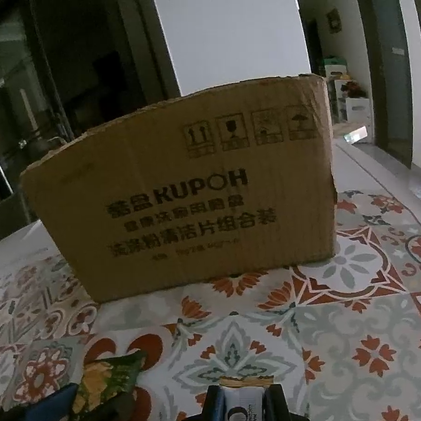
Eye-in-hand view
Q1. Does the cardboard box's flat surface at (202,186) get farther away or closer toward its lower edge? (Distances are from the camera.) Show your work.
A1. Normal (right, down, forward): x=-0.04, y=0.47, z=-0.88
Result: farther away

